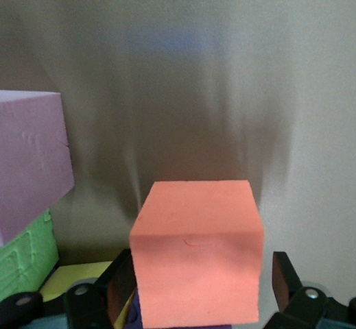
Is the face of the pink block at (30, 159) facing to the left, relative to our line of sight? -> no
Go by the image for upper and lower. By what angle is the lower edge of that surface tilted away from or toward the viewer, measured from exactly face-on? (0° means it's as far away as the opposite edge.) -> 3 degrees away from the viewer
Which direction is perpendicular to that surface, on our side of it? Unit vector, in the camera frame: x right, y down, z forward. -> x=1.00, y=0.03, z=-0.09
